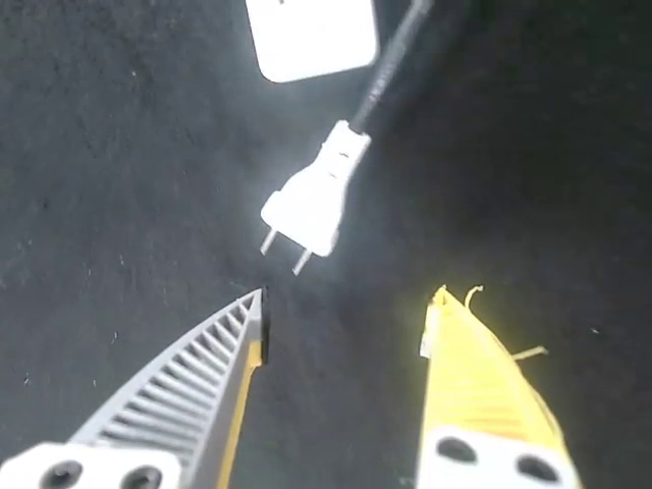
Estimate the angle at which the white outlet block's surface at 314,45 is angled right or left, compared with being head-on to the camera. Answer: left by 11 degrees
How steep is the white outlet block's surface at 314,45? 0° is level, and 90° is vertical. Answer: 5 degrees
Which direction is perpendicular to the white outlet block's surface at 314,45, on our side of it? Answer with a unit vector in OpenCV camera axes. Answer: [-0.16, 0.43, -0.89]
